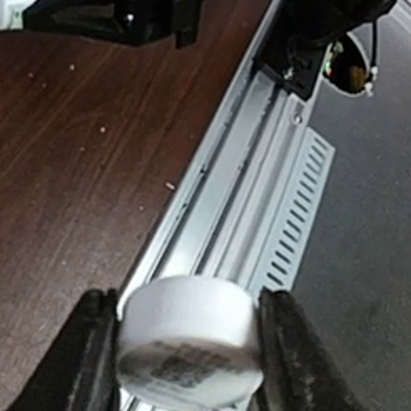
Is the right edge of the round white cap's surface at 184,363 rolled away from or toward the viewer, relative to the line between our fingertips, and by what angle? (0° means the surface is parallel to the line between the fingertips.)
1 deg toward.
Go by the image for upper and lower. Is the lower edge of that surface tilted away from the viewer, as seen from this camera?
Yes.
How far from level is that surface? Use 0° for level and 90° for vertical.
65 deg.
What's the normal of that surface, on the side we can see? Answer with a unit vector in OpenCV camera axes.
(0.01, 0.67, -0.74)
